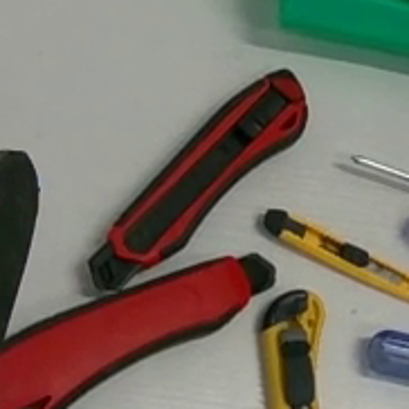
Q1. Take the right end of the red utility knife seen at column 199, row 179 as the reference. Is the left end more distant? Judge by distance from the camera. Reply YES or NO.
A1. NO

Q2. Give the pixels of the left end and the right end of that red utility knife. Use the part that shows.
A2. column 93, row 282 and column 300, row 82

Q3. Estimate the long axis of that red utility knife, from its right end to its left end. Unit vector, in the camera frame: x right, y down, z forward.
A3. (-0.63, 0.63, -0.46)

